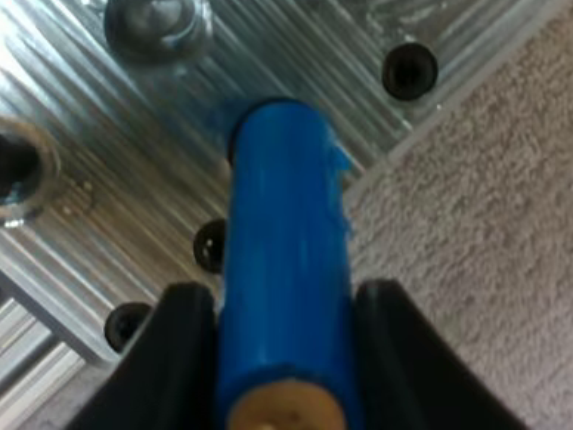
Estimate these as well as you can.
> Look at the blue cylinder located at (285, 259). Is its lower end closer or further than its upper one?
closer
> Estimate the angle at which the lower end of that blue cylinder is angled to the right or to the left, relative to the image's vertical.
2° right
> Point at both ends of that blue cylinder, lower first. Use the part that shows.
(292, 429) and (280, 101)
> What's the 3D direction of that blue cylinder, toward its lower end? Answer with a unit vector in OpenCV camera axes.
(0.02, 0.52, -0.85)
